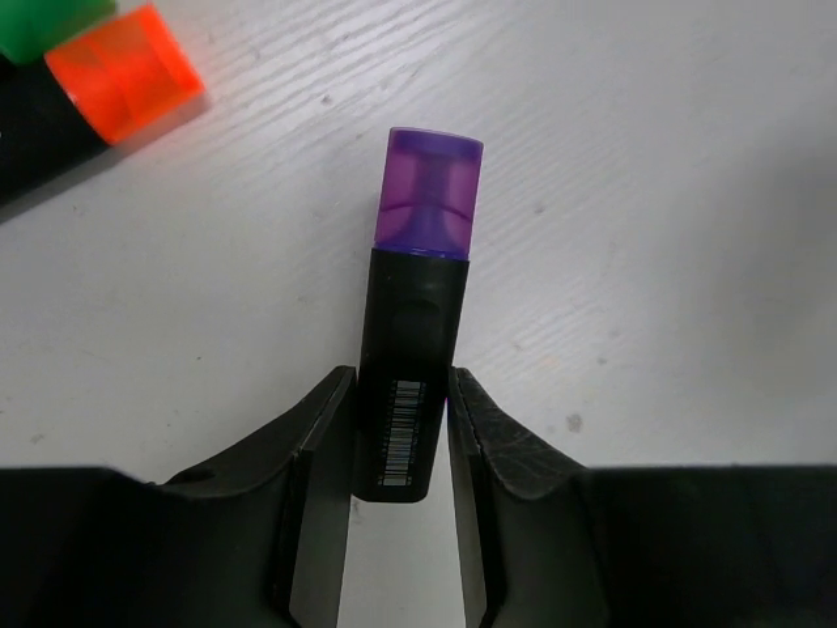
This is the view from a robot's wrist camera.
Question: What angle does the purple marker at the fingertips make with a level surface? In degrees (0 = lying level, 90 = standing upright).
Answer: 4 deg

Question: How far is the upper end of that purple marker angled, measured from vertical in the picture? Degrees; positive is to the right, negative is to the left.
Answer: 8

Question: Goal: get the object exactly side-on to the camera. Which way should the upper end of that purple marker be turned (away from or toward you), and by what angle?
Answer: Turn it 11 deg away from me

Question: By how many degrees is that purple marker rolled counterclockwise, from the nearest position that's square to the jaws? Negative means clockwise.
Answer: -11

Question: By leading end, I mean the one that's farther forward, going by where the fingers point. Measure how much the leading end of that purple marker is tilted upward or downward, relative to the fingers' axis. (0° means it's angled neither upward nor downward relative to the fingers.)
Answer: 49 deg up

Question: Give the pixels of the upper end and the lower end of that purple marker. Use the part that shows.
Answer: (x=434, y=133) and (x=385, y=503)

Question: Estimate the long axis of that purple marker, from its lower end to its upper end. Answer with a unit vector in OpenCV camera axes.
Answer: (0.13, -0.98, -0.16)

